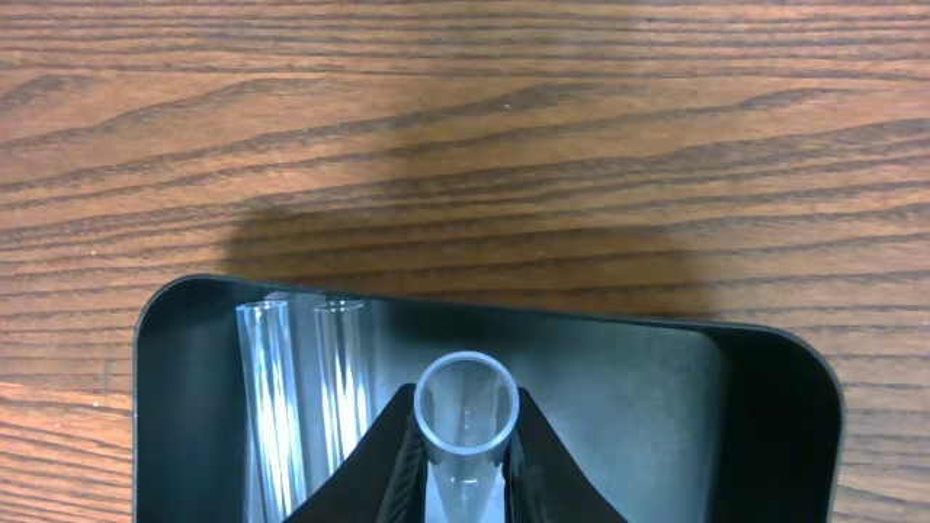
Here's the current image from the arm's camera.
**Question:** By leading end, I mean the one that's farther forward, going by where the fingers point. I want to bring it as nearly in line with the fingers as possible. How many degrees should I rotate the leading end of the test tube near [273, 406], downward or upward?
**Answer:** turn it 69° down

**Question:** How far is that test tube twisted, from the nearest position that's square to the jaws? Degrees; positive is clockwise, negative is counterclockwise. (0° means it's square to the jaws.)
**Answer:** -3

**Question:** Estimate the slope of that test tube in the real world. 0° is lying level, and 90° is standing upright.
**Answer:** 5°

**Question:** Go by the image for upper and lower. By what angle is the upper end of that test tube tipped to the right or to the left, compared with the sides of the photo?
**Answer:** 5° left

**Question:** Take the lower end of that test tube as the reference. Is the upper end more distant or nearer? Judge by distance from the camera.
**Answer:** nearer

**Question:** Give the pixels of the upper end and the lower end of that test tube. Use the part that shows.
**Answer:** [264, 301] and [283, 521]

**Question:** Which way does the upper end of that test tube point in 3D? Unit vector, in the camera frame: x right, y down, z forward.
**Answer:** x=-0.03, y=-0.99, z=-0.12

